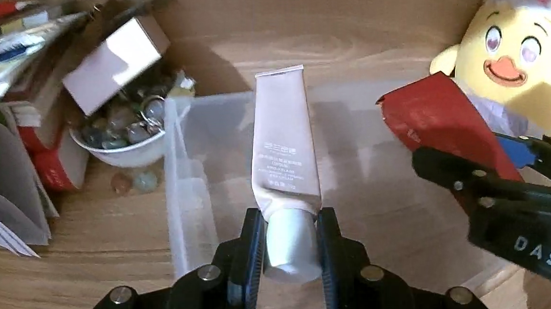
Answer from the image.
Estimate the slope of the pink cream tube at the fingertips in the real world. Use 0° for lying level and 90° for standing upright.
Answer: 5 degrees
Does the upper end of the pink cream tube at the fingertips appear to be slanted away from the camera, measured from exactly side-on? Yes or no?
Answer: Yes
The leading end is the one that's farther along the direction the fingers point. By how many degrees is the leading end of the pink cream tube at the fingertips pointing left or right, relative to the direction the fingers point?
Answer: 5 degrees left
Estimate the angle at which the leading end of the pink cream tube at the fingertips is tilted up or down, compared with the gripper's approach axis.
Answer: 26 degrees up
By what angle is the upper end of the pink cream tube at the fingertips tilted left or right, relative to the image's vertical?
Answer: 5 degrees left
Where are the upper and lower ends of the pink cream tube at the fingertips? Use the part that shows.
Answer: 276,67 and 295,283
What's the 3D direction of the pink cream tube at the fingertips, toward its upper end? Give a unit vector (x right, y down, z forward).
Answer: x=-0.04, y=-0.69, z=0.72
